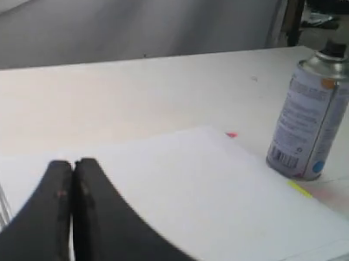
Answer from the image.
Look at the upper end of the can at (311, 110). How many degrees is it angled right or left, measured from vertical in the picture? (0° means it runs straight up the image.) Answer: right by 16 degrees
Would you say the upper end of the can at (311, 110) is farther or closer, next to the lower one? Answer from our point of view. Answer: closer
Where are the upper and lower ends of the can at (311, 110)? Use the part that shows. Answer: (331, 41) and (292, 178)
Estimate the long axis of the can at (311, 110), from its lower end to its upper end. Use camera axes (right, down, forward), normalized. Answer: x=0.14, y=-0.88, z=-0.45
